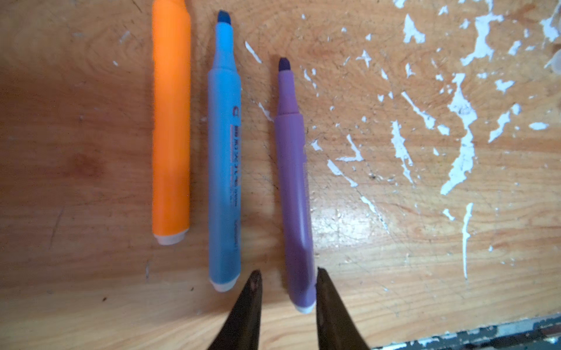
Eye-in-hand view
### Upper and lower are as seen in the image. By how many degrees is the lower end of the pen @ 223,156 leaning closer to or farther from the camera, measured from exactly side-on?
Farther by 3°

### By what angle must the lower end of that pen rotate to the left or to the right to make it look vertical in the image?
0°

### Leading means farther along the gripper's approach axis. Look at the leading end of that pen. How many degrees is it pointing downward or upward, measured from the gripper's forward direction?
Up by 68°

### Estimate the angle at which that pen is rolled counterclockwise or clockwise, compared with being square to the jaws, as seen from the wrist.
CW by 2°

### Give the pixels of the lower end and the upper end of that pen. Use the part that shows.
224,291 and 224,11

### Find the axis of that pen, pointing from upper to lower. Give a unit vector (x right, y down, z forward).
[-0.02, 0.99, 0.12]

